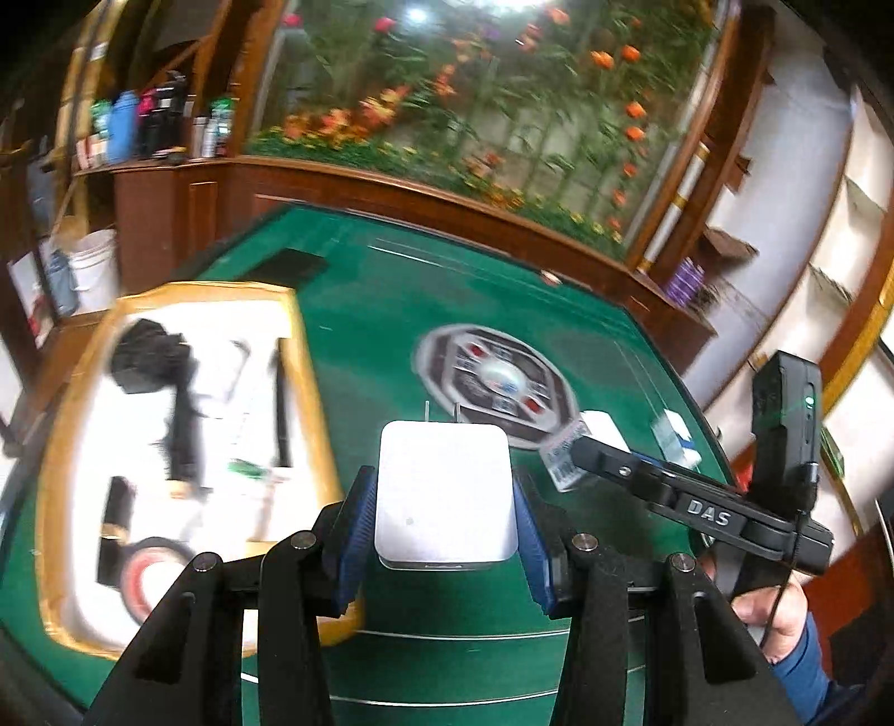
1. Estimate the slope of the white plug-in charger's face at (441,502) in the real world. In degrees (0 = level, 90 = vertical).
19 degrees
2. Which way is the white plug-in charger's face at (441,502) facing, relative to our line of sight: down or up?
up
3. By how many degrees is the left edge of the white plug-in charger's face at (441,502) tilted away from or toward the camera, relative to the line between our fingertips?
5 degrees toward
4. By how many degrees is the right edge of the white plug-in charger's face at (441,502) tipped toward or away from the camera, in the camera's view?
6 degrees away
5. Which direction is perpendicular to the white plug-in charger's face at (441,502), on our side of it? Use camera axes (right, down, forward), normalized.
[0.11, -0.60, -0.79]
